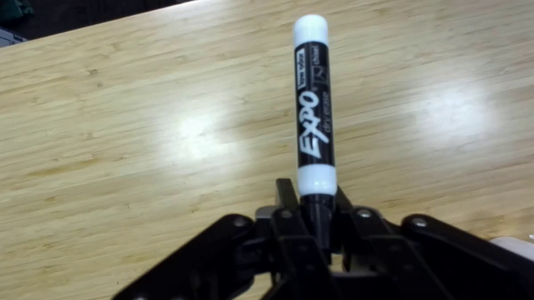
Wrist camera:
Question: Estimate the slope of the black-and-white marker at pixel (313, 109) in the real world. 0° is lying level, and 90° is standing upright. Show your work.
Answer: Ends: upper (310, 14); lower (317, 196)
Axis, lower to upper (right, down, forward): (0.00, -0.96, 0.28)
Up: (0.03, 0.05, -1.00)
Result: 19 deg

